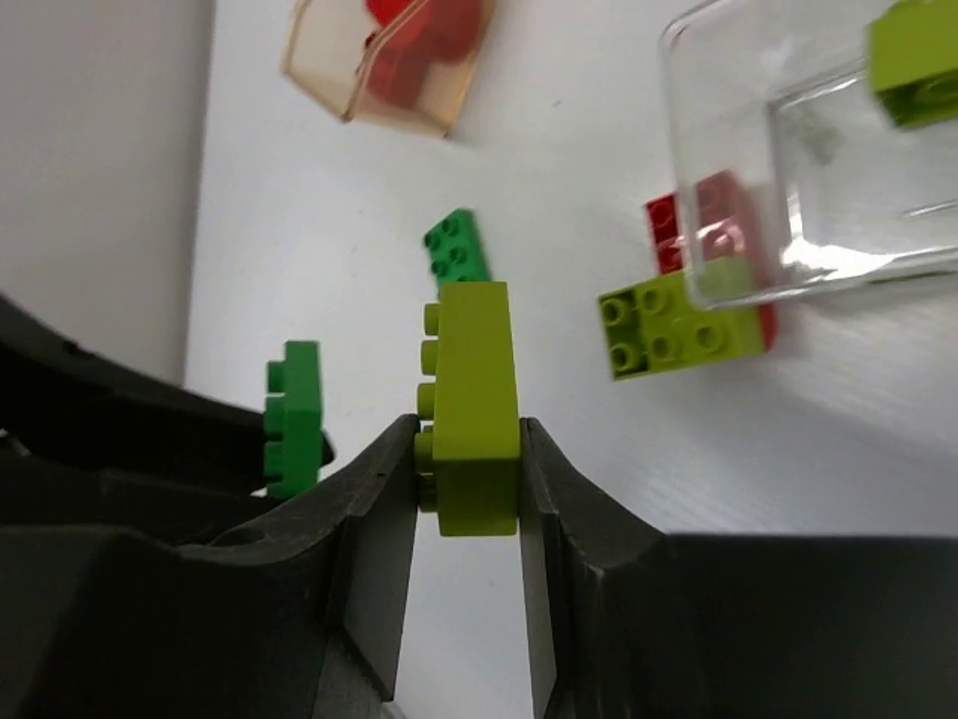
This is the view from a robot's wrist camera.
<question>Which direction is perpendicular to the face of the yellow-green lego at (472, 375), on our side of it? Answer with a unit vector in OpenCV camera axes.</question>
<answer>[0.03, -0.71, -0.70]</answer>
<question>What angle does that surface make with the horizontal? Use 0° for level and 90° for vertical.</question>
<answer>65°</answer>
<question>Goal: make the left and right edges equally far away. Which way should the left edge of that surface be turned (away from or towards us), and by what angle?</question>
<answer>turn it 2° away from us</answer>
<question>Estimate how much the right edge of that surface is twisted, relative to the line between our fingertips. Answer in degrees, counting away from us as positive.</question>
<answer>3</answer>
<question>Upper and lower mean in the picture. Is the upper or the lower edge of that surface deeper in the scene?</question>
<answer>upper</answer>
